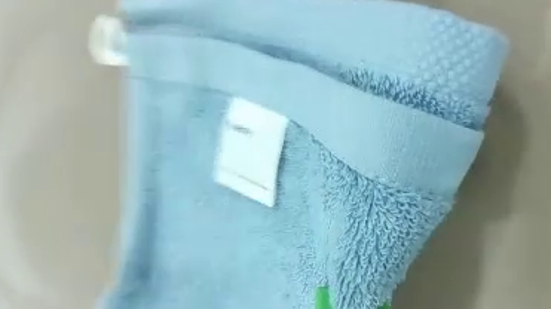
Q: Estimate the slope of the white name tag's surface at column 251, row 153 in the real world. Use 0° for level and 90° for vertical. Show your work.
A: Normal (right, down, forward): x=-0.65, y=0.21, z=-0.73
Up: x=-0.52, y=0.21, z=-0.83
Result: 10°
